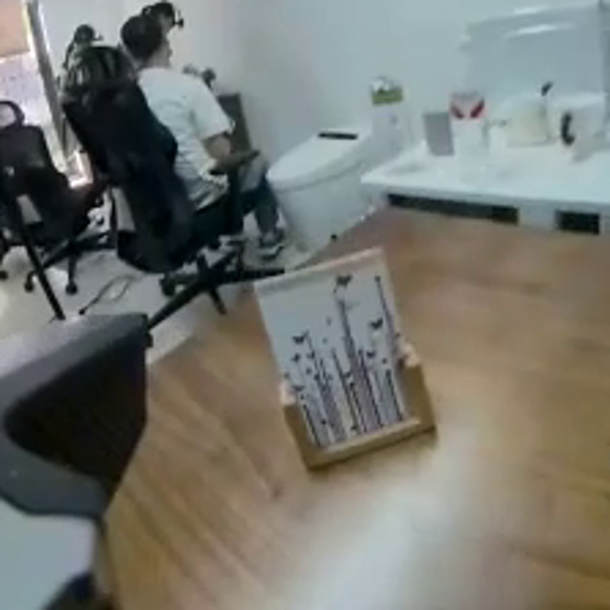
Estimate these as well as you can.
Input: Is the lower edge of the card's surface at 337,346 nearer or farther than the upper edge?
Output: Farther.
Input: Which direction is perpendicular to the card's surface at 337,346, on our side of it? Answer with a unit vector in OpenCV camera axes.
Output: [0.03, 0.33, -0.94]
